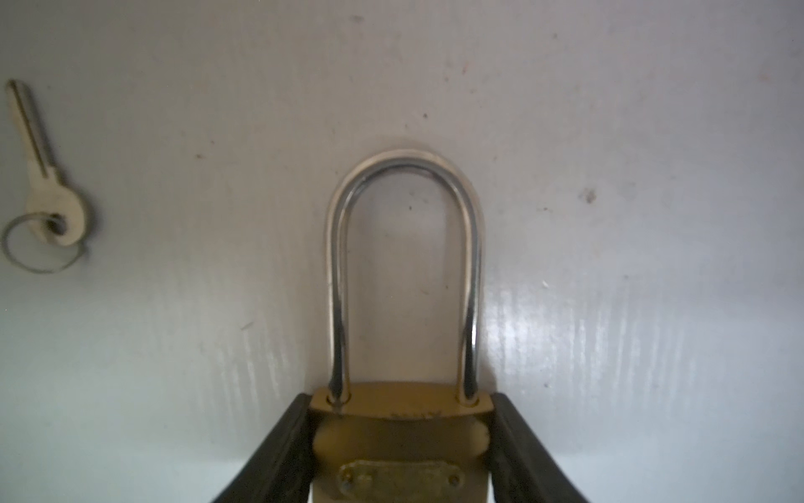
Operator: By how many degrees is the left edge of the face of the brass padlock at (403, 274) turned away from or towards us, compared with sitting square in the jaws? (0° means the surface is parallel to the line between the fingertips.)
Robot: 1 degree away
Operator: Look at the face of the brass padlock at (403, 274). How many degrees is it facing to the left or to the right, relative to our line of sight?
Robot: 0 degrees
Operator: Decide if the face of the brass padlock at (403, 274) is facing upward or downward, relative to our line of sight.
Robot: down
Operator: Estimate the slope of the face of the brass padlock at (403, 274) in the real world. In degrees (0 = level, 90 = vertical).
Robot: 0 degrees
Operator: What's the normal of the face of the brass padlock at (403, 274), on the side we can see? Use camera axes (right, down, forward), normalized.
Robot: (-0.01, 0.20, -0.98)
